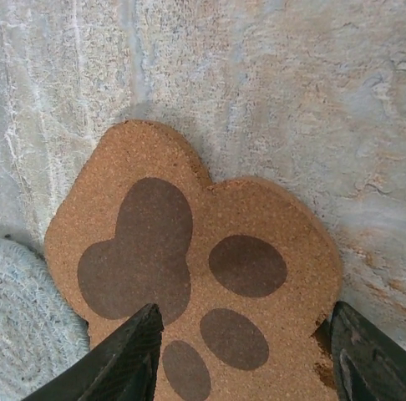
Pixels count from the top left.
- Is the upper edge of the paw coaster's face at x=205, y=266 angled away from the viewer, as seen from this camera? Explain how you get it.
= Normal (right, down, forward): x=-0.51, y=0.18, z=-0.84
Result: no
